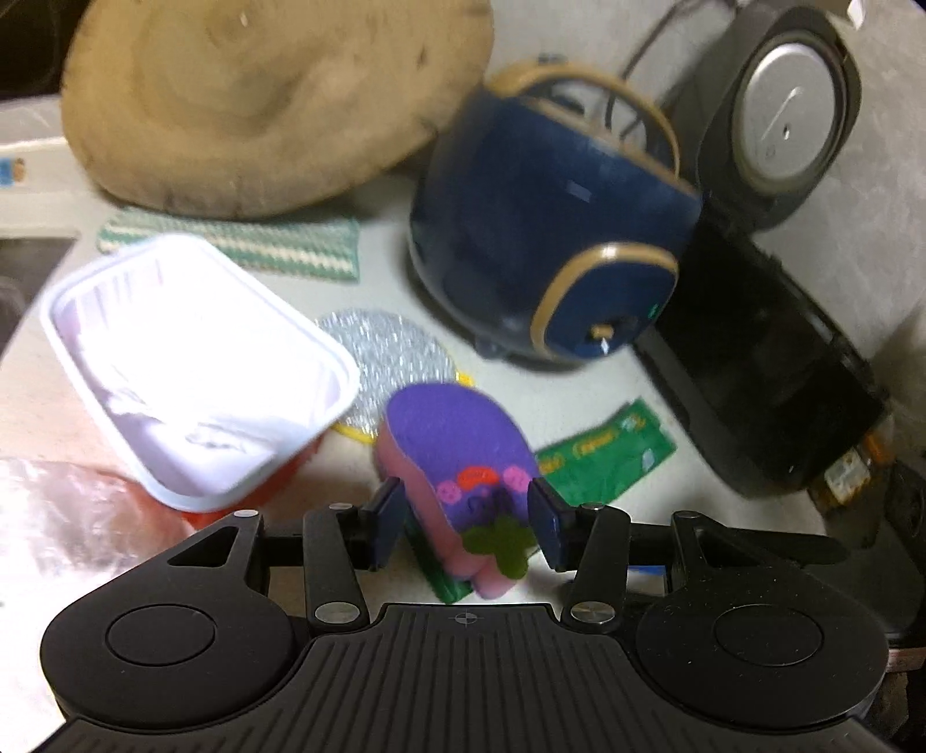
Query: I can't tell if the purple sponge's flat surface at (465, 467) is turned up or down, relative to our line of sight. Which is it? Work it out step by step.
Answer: Normal (right, down, forward): x=0.30, y=-0.69, z=-0.66
Result: Up.
